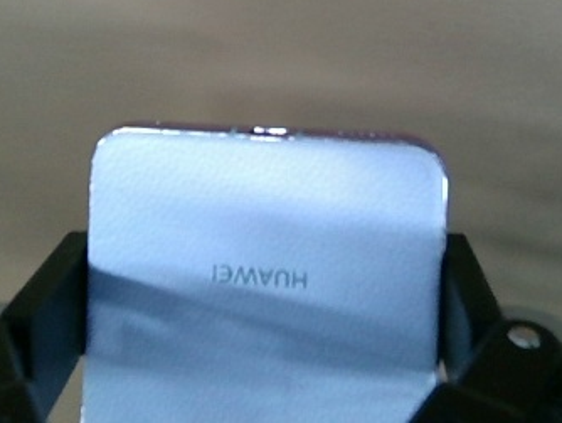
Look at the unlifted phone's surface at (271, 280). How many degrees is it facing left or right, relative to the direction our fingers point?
Left by 2 degrees.
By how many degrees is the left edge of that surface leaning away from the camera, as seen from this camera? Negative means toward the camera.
6
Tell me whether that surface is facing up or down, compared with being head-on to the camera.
Down.
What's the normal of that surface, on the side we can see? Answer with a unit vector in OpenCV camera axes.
x=-0.08, y=0.29, z=-0.95
